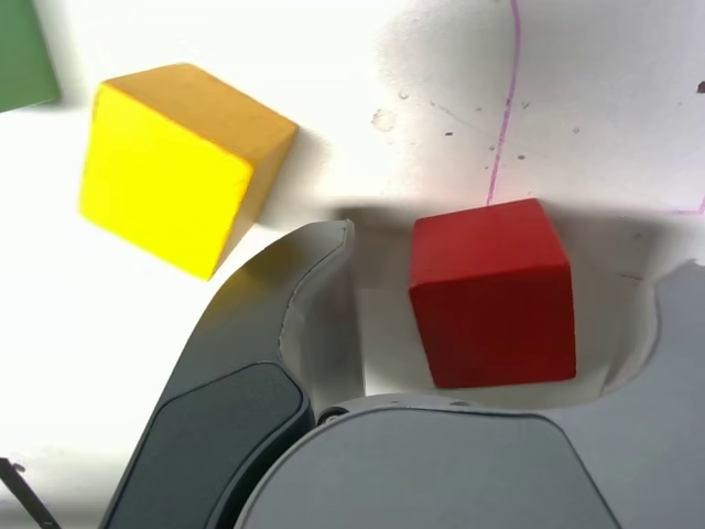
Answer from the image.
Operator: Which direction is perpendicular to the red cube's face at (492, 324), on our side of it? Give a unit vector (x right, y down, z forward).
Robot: [-0.13, 0.44, -0.89]
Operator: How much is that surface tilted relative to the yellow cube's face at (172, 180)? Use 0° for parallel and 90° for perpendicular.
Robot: 4 degrees
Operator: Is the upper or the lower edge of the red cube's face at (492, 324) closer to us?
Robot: Upper
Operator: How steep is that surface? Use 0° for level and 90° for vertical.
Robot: 5 degrees
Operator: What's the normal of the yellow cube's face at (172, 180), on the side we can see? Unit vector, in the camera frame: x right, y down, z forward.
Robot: [-0.14, 0.49, -0.86]
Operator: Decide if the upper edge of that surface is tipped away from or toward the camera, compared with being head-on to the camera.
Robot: Toward
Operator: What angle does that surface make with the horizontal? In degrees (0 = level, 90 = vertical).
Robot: 2 degrees
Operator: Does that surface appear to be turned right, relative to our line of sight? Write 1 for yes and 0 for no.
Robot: 0
